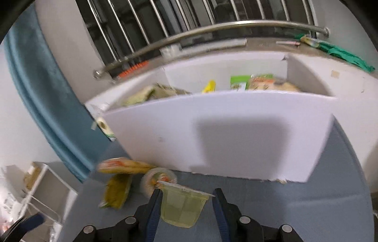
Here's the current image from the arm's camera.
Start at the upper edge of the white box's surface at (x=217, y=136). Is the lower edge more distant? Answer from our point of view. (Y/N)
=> Y
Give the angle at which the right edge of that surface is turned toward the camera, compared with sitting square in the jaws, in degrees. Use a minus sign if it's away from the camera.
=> 21
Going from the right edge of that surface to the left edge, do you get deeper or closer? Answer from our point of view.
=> deeper
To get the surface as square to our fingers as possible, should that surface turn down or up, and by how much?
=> turn it up by 39 degrees
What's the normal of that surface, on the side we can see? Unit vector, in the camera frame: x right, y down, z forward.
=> (-0.34, 0.60, -0.72)
